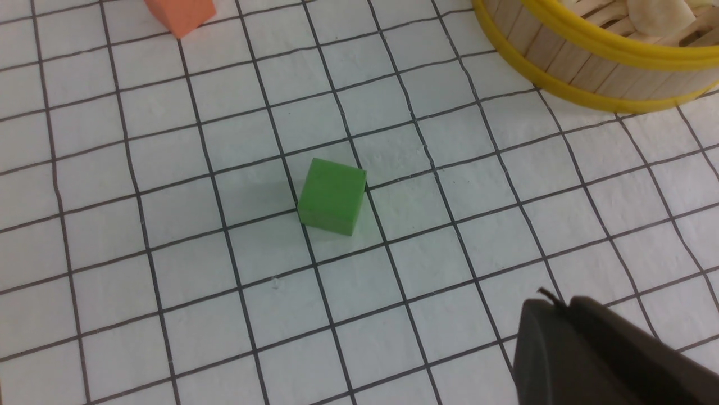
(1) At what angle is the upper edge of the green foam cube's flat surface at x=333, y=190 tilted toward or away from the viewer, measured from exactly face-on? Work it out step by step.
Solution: Normal (right, down, forward): [0.05, -0.32, -0.95]
Result: away from the viewer by 20°
